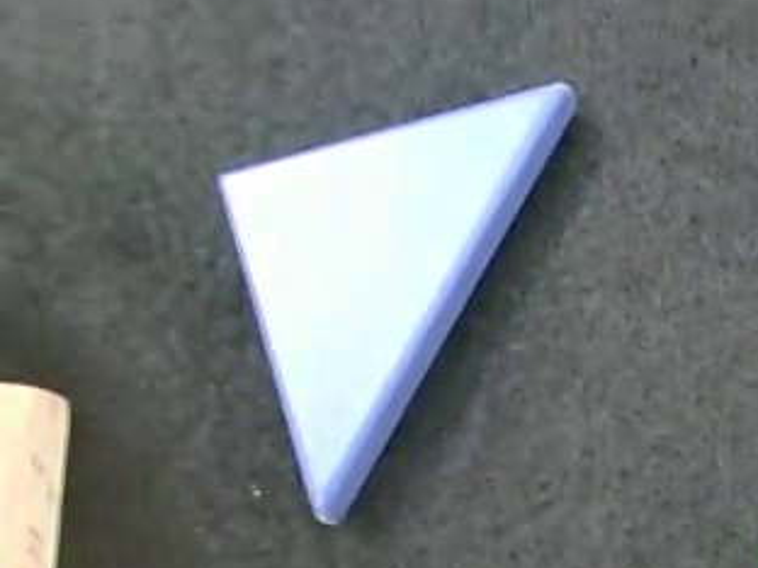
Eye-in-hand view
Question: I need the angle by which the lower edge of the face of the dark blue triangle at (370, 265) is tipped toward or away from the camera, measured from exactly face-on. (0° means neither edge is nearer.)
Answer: Toward the camera by 16°

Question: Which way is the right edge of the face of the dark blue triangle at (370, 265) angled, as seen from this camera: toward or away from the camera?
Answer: Toward the camera

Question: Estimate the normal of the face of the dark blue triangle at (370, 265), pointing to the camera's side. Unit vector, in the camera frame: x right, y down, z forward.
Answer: x=-0.27, y=-0.26, z=-0.93

